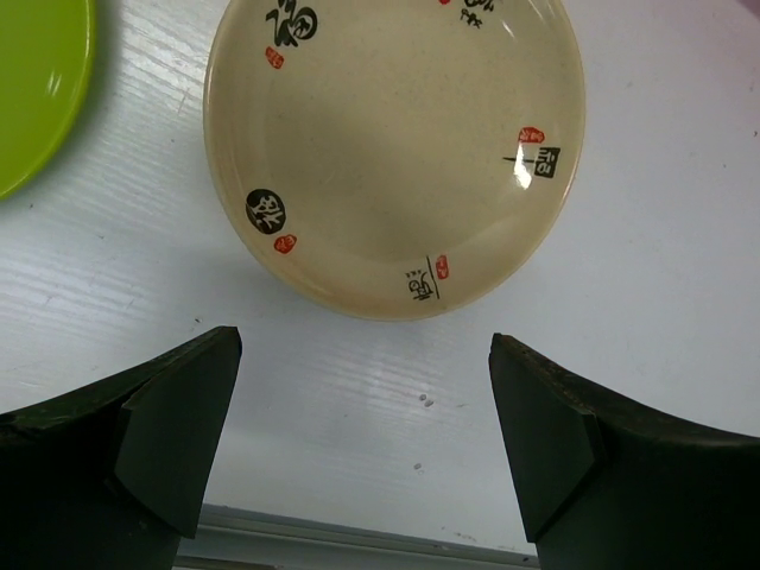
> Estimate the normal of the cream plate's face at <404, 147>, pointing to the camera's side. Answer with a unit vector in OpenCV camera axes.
[0.27, 0.29, -0.92]
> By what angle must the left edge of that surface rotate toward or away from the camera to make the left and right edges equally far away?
Turn it away from the camera by 18 degrees
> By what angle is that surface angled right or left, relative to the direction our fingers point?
Right by 19 degrees
